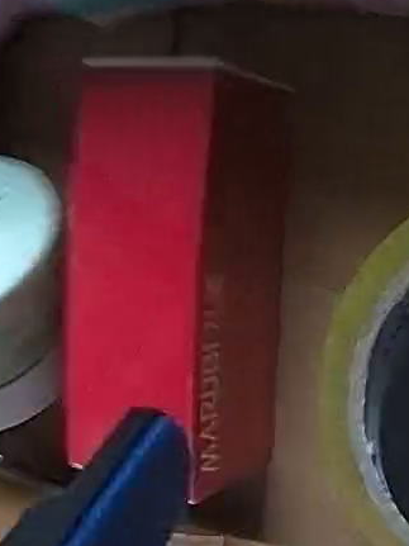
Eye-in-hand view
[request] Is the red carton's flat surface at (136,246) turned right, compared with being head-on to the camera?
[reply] no
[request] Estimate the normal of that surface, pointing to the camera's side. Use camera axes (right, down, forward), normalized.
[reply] (-0.52, 0.06, -0.85)
